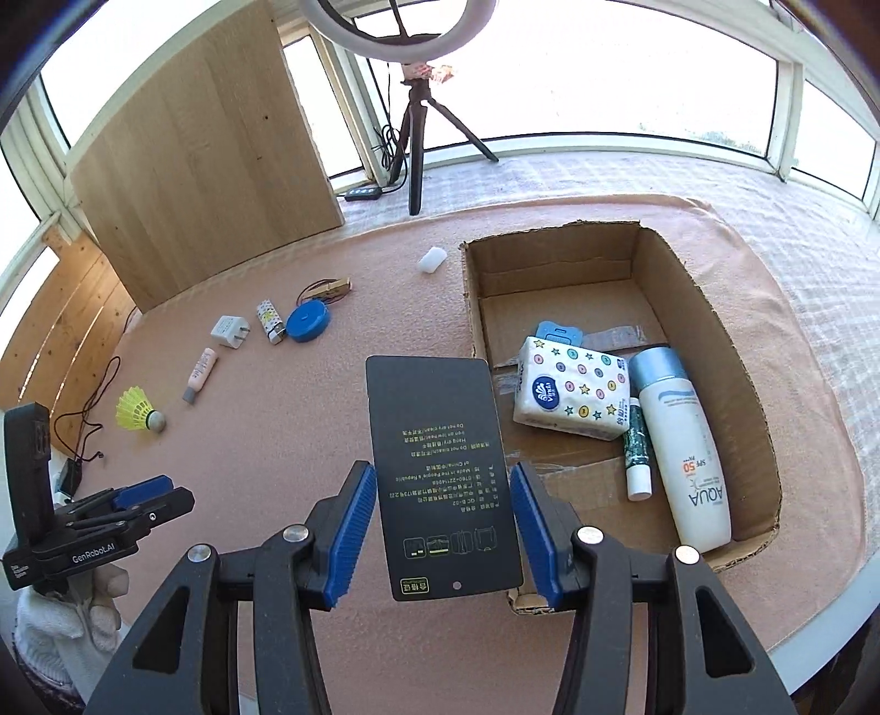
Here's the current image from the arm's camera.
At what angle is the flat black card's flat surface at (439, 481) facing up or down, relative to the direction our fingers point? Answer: up by 35 degrees
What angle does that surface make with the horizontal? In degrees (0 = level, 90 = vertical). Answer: 16 degrees
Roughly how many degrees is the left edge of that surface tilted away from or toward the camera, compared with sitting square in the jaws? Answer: away by 1 degree
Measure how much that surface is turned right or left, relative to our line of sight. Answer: left by 1 degree
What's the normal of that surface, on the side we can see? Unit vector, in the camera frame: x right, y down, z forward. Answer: [-0.02, -0.42, -0.91]
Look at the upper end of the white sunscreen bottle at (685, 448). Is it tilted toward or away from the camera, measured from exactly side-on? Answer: away
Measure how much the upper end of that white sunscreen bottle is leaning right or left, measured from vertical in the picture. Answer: left by 15 degrees
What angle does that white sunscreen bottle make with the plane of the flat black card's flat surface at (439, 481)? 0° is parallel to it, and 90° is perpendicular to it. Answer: 13 degrees
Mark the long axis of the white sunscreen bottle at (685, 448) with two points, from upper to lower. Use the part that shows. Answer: (650, 348) and (705, 552)
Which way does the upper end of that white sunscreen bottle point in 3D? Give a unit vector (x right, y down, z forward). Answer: [0.01, -0.79, 0.61]
